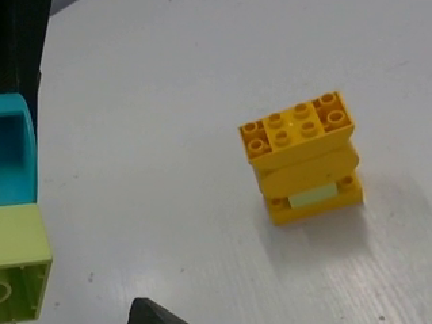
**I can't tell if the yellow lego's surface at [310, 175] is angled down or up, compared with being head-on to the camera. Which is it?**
down

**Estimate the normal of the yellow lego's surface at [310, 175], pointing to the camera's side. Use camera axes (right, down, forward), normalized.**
[0.22, 0.77, -0.59]

